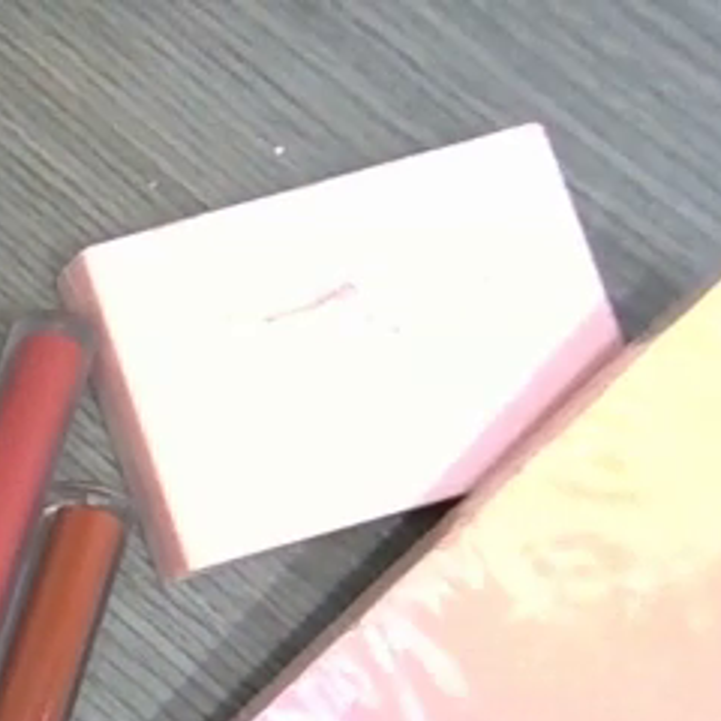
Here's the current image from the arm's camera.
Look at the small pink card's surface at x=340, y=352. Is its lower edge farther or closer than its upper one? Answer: closer
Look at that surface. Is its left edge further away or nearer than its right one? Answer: nearer
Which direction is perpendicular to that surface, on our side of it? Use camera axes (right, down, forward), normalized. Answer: x=0.48, y=-0.33, z=-0.81
